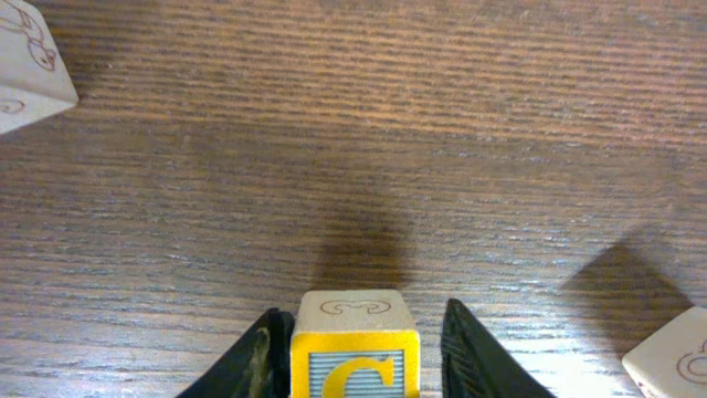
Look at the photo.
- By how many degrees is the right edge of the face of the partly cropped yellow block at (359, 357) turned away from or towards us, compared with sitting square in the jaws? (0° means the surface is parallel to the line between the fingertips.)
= 2° away.
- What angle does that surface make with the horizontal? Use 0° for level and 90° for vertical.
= 3°.
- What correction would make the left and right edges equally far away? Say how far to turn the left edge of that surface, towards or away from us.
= Turn it 3° away from us.
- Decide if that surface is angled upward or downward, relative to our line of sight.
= Down.
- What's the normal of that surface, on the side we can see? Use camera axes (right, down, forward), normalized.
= (0.03, 0.11, -0.99)
